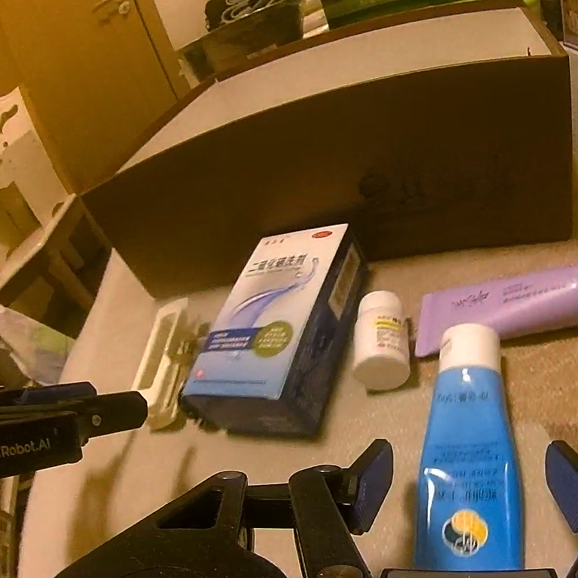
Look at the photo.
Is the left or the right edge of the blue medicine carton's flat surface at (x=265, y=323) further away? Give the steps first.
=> Normal (right, down, forward): x=-0.44, y=-0.69, z=-0.58
Result: The left edge.
